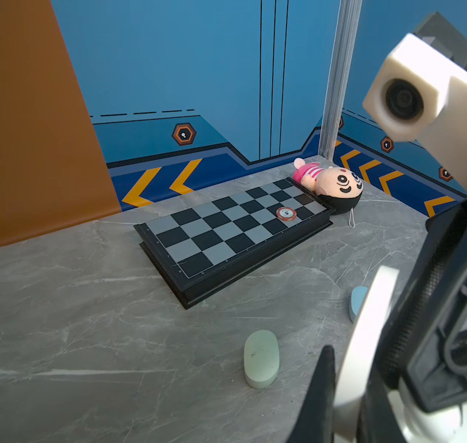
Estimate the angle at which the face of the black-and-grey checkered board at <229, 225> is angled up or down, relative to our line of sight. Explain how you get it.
Normal (right, down, forward): x=-0.04, y=-0.79, z=-0.61
Result: up by 51 degrees
